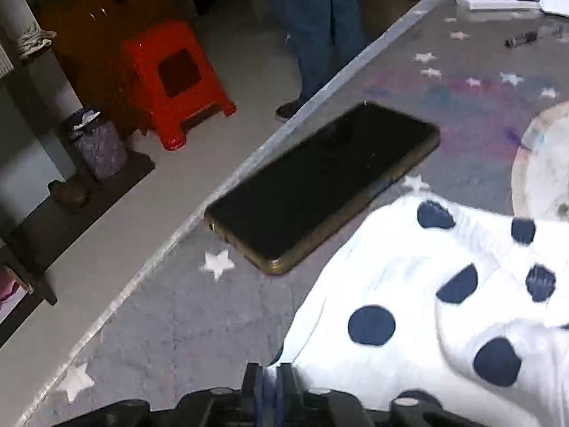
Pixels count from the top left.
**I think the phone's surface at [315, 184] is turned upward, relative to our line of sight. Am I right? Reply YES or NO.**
YES

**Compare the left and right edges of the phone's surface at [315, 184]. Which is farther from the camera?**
Left

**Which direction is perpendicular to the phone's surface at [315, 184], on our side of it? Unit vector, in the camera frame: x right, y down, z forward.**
x=-0.22, y=-0.71, z=-0.67

